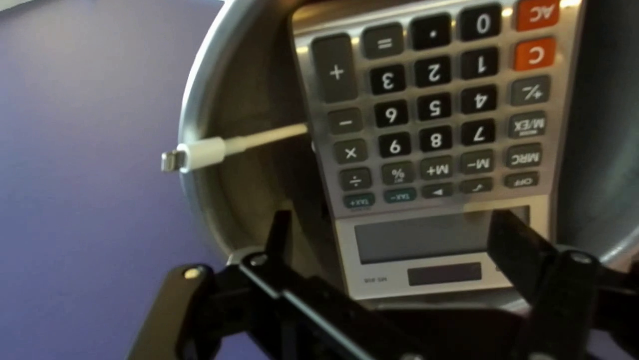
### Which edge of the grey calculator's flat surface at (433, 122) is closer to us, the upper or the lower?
upper

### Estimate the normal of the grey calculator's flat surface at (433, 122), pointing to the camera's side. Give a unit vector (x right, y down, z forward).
(-0.03, 0.51, -0.86)

